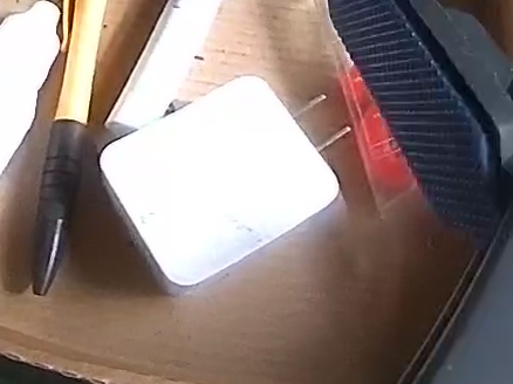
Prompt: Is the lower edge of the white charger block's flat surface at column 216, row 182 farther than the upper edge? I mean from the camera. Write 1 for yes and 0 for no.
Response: 0

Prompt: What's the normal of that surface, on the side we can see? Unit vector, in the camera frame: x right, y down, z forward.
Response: (0.17, -0.26, -0.95)

